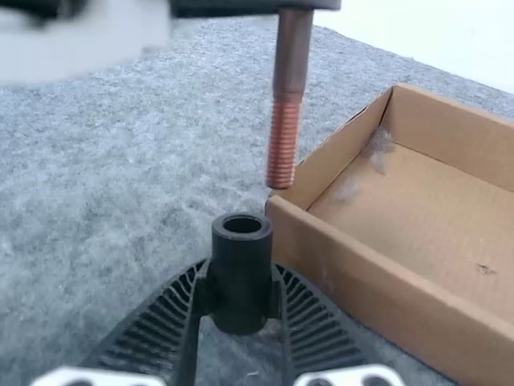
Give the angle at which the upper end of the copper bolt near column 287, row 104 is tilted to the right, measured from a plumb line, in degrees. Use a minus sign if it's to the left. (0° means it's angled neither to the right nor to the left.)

-3

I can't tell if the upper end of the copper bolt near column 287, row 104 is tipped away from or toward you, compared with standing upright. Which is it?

Away

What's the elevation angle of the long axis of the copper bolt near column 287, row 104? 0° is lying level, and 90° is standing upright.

67 deg

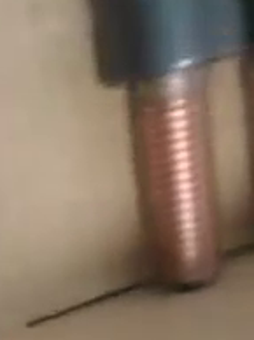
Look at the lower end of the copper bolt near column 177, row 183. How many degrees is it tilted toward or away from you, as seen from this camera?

Toward by 1 deg

